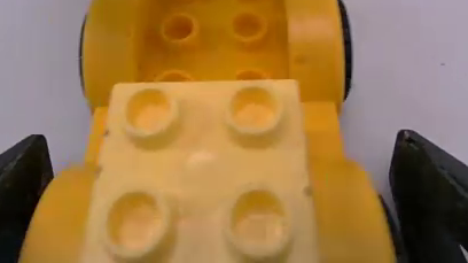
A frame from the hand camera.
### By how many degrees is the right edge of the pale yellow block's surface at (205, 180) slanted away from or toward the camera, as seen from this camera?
toward by 6 degrees

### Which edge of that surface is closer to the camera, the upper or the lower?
lower

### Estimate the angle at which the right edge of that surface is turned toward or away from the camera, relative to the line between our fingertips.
toward by 3 degrees

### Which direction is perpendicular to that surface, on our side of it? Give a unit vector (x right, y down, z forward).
[-0.04, -0.48, -0.88]

